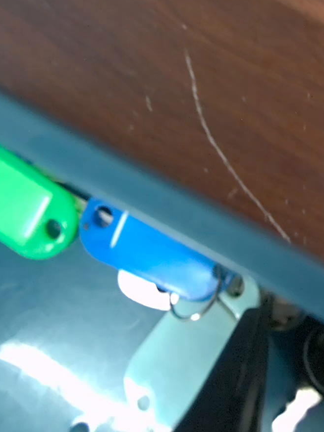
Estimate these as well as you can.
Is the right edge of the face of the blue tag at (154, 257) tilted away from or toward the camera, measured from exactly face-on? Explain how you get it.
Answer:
Normal (right, down, forward): (-0.29, 0.15, -0.95)
Result: Toward the camera.
